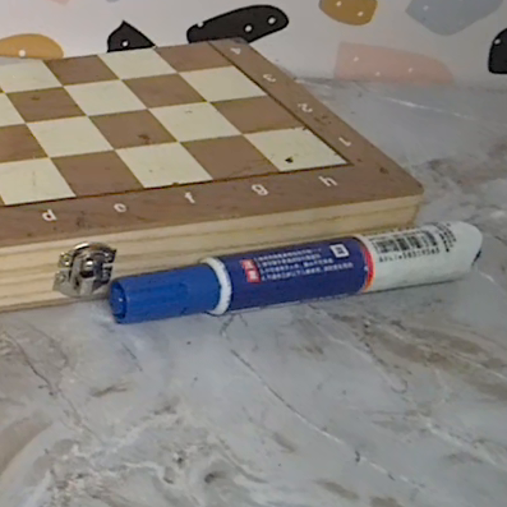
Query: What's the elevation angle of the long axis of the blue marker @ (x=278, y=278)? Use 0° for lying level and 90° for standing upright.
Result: 2°
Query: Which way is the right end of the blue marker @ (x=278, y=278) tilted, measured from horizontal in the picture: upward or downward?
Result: Upward
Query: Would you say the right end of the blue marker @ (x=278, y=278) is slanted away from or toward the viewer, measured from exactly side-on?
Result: Away from the viewer
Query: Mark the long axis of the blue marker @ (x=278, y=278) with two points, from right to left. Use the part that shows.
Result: (x=483, y=247) and (x=109, y=304)
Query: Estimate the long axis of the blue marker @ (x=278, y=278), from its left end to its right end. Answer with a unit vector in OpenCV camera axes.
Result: x=0.85, y=-0.14, z=0.51
